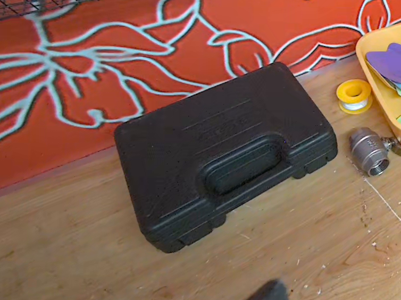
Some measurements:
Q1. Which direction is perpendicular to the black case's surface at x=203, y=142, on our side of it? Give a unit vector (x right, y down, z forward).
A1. (-0.37, -0.62, -0.70)

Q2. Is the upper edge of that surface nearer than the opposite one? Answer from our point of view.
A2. No

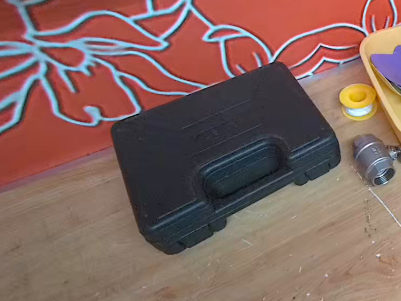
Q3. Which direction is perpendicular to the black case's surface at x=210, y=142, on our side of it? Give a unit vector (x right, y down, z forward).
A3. (-0.38, -0.63, -0.68)

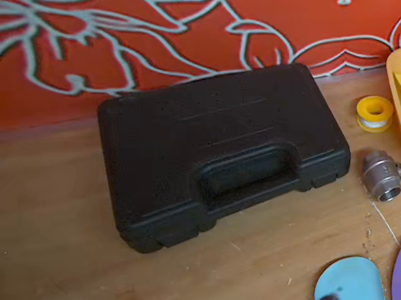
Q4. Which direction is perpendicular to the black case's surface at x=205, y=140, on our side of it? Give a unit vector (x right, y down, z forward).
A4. (-0.23, -0.61, -0.76)

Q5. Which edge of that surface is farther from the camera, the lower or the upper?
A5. Upper

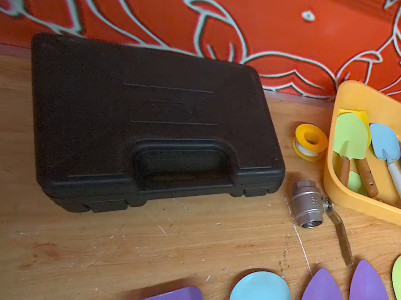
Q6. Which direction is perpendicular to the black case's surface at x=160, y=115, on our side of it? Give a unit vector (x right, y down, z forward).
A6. (0.00, -0.58, -0.81)

